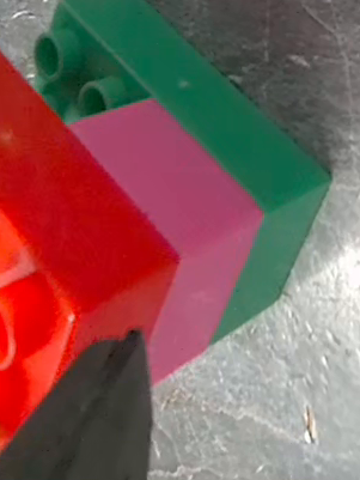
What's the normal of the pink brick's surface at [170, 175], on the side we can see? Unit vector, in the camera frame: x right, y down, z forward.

[0.29, -0.68, -0.67]

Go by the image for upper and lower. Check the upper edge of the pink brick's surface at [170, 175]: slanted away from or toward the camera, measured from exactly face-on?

Away

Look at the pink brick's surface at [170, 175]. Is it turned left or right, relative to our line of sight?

Right

